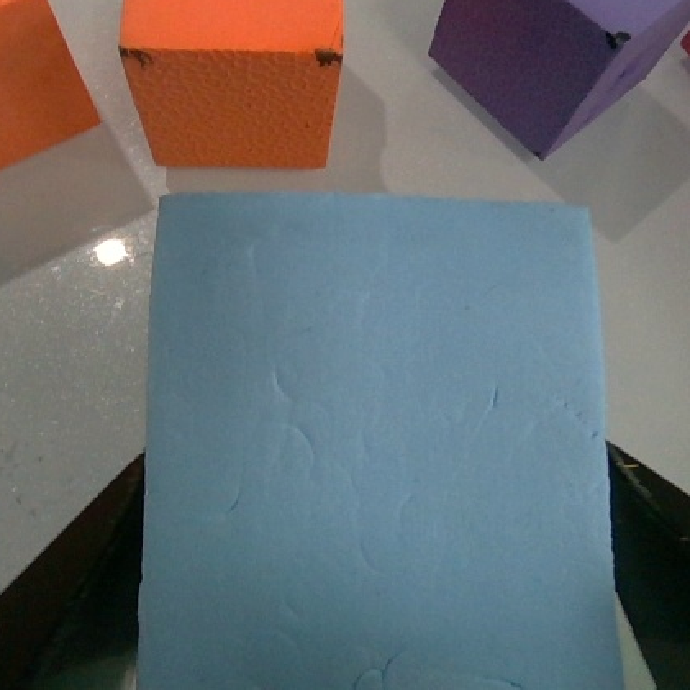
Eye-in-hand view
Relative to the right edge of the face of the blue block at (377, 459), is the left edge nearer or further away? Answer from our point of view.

Nearer.

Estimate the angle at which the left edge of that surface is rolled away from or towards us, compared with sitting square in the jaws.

Towards by 1°.

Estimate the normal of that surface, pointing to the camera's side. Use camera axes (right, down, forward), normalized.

[0.10, -0.25, -0.96]

